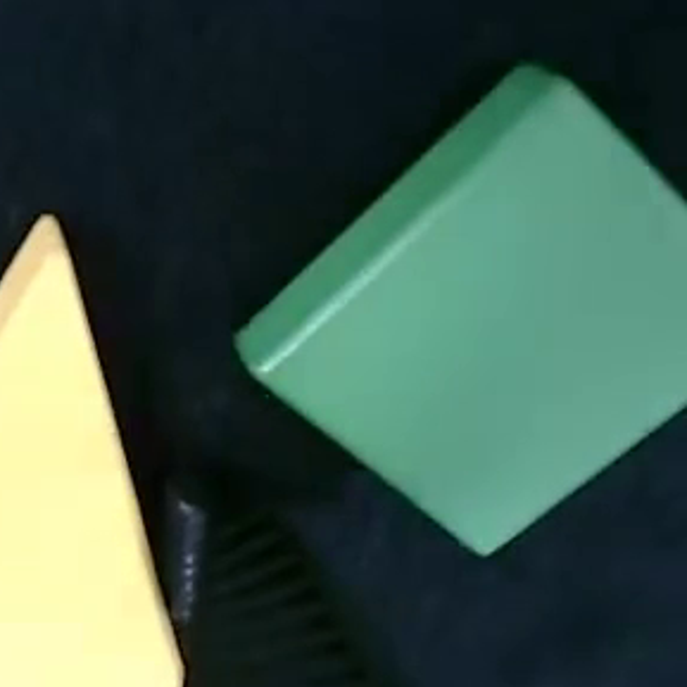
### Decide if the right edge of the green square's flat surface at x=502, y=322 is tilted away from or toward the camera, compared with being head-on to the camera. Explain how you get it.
Normal (right, down, forward): x=0.23, y=0.42, z=-0.88
Result: away from the camera

